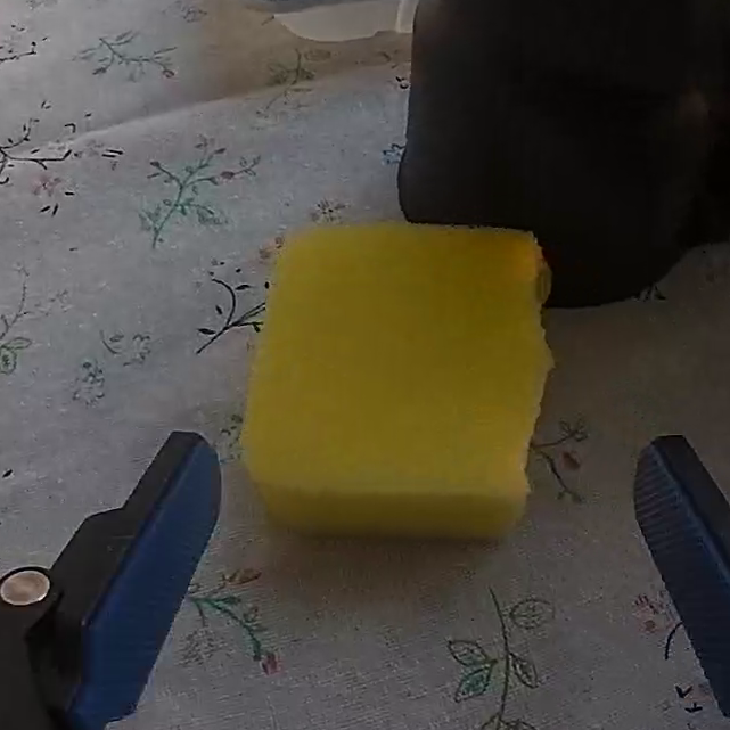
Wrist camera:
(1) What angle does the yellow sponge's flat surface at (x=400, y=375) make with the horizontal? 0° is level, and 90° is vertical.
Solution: 2°
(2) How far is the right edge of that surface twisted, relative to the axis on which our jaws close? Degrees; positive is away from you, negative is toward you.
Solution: 2
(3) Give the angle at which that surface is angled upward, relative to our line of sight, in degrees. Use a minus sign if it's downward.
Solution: 29
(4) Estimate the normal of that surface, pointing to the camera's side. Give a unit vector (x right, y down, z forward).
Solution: x=-0.02, y=-0.50, z=-0.87
